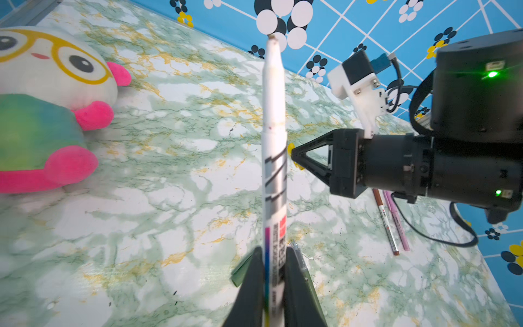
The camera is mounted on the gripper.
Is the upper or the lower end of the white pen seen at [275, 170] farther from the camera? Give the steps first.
Ends: upper [274, 34]; lower [276, 326]
Axis, lower to upper (right, down, forward): [-0.02, -0.98, -0.20]
Result: The lower end
